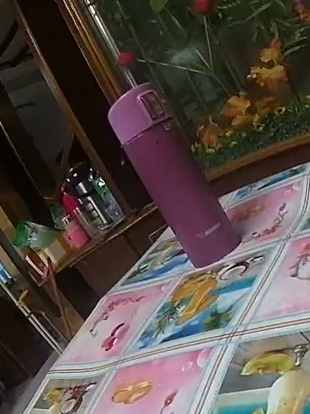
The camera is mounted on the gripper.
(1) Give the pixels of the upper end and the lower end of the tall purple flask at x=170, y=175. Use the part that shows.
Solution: x=124, y=93 and x=219, y=259
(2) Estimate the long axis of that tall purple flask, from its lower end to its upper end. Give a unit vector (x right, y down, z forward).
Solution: x=-0.54, y=-0.83, z=-0.15
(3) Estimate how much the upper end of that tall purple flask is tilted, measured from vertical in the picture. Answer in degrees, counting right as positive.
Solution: -30
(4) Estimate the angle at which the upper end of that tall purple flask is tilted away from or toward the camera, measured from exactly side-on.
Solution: toward the camera by 6°
